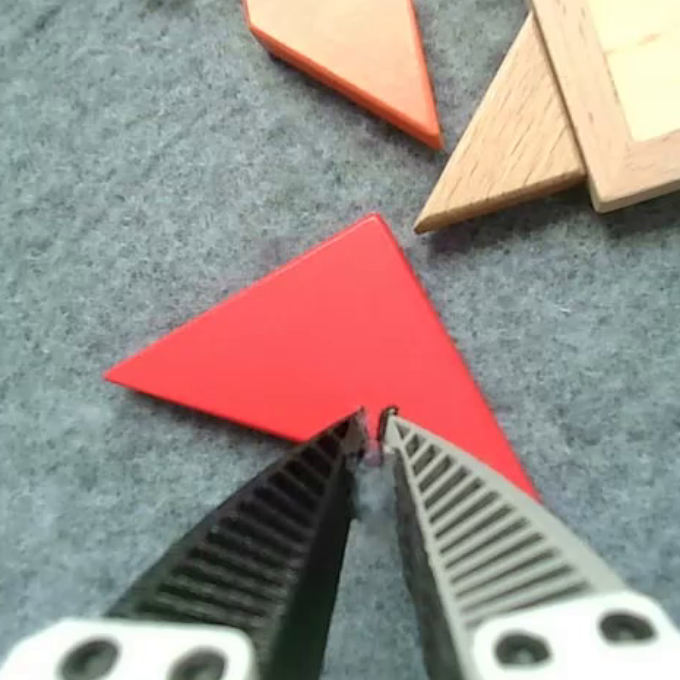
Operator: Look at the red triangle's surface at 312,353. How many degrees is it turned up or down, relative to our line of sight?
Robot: Up by 2°
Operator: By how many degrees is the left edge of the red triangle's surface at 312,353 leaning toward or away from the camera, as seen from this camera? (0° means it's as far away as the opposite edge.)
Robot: Away from the camera by 17°
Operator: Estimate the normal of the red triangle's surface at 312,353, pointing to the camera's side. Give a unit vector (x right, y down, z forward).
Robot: [-0.25, -0.05, -0.97]
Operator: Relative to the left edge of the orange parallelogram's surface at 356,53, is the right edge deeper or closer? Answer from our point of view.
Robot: Closer
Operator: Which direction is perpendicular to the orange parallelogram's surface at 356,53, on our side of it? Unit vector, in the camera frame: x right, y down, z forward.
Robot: [-0.29, -0.04, -0.96]
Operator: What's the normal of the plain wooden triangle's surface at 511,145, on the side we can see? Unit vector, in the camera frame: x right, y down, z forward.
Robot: [-0.23, -0.10, -0.97]
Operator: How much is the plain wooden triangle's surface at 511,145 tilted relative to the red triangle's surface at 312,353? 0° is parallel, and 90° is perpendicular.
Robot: 3°
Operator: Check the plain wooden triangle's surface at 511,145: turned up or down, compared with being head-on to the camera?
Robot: Up
